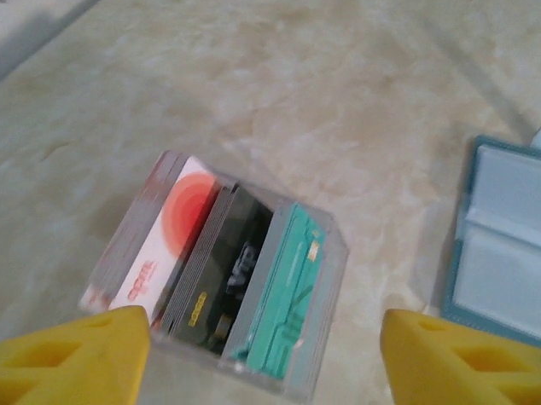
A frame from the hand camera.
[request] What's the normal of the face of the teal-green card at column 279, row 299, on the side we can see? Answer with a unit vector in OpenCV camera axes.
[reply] x=0.65, y=-0.13, z=-0.75
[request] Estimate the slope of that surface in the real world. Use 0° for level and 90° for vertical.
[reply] 45°
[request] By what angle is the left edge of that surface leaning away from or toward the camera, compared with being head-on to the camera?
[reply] toward the camera by 42°
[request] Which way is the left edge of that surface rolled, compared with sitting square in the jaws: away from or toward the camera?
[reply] toward the camera
